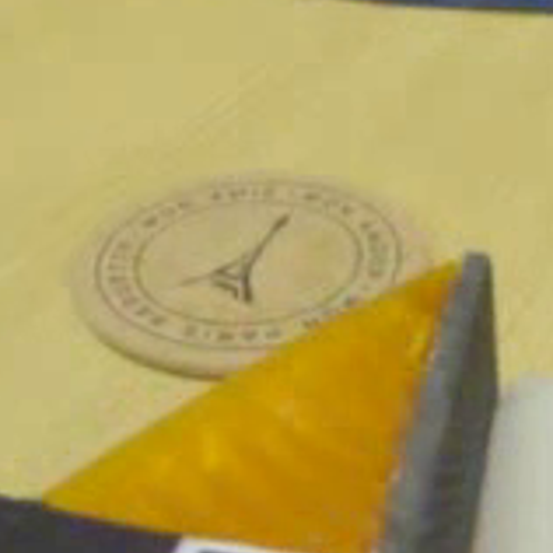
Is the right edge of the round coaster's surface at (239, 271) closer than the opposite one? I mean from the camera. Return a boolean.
true
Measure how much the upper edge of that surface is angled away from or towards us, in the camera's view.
54 degrees away
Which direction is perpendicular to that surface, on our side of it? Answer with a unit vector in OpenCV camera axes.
(-0.16, -0.79, -0.59)
